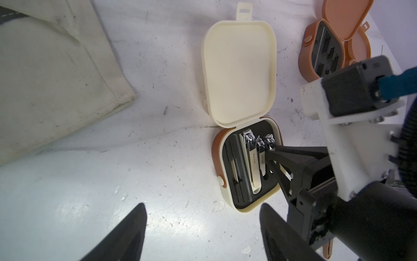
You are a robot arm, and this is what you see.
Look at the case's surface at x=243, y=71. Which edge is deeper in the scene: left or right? Right
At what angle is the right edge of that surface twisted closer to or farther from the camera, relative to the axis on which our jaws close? 27 degrees farther
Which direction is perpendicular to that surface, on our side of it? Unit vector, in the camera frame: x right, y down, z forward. x=0.48, y=0.21, z=-0.85
